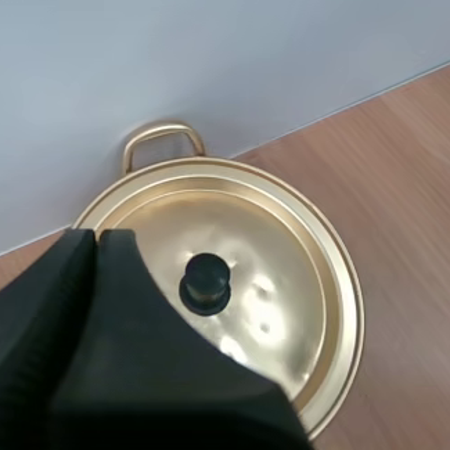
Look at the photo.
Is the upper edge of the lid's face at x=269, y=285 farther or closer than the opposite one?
Farther
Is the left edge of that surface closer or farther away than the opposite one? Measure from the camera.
Closer
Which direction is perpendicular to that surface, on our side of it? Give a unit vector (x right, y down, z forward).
(0.10, -0.44, -0.89)
